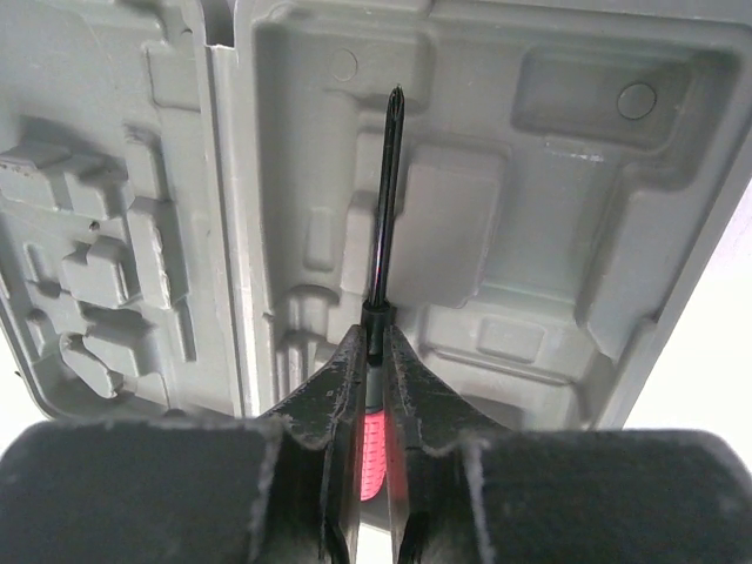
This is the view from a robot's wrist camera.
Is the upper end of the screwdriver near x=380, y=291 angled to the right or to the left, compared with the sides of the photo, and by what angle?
right by 3 deg
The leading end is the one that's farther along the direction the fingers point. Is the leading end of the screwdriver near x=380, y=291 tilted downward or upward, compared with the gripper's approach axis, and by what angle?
up by 63 deg
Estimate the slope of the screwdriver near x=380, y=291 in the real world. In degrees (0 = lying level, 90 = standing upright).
4 deg
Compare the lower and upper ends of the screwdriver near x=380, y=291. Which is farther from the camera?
lower
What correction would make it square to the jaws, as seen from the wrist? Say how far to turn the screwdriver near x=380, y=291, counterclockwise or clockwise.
turn it CCW by 3 deg
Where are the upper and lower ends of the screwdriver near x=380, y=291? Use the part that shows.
x=393, y=86 and x=368, y=500
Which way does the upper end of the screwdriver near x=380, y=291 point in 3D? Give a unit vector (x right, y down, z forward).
x=0.05, y=-0.91, z=-0.41
